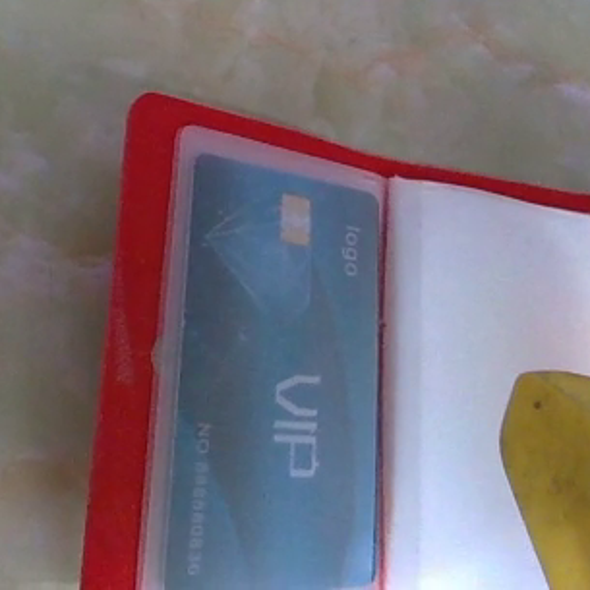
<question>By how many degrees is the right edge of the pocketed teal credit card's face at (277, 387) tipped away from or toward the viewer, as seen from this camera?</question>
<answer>38 deg away from the viewer</answer>
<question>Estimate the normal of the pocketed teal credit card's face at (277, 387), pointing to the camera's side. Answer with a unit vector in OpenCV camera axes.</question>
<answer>x=0.63, y=-0.03, z=-0.77</answer>
